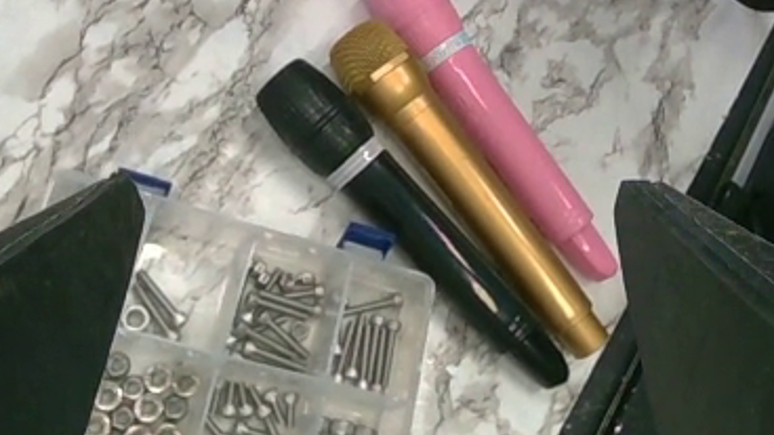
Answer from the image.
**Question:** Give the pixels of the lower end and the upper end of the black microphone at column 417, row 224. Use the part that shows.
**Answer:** column 566, row 379 and column 275, row 75

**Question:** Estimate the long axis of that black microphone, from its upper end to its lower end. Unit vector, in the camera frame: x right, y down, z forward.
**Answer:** (0.69, 0.71, 0.14)

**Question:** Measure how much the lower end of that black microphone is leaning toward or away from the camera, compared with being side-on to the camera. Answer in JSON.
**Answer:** {"direction": "away", "degrees": 11}

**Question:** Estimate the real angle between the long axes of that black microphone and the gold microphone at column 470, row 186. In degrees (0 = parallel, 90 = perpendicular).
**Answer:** 6°

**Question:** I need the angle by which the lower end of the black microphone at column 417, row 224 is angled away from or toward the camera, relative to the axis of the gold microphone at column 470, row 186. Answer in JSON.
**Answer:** {"direction": "away", "degrees": 3}

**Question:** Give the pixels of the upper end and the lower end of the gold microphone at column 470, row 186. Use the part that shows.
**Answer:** column 350, row 31 and column 597, row 349

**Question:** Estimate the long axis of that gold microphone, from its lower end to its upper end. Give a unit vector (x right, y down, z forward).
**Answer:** (-0.62, -0.78, -0.10)

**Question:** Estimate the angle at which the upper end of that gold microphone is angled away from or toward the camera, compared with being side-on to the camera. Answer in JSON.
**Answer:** {"direction": "toward", "degrees": 8}

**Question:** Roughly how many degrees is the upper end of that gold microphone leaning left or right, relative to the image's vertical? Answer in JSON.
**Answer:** {"direction": "left", "degrees": 38}

